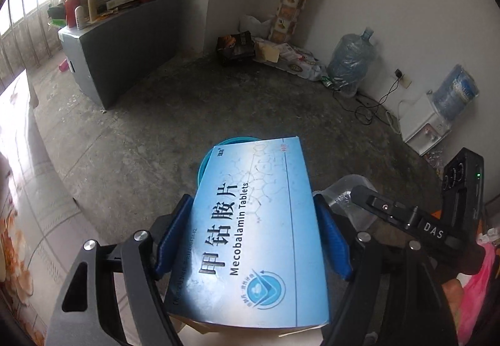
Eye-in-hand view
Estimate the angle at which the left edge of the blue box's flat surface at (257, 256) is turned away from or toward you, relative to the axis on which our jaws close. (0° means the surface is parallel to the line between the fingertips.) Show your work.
Normal (right, down, forward): (-0.14, -0.77, -0.62)
Line between the fingertips: (1.00, 0.00, 0.01)
Result: 9 degrees away
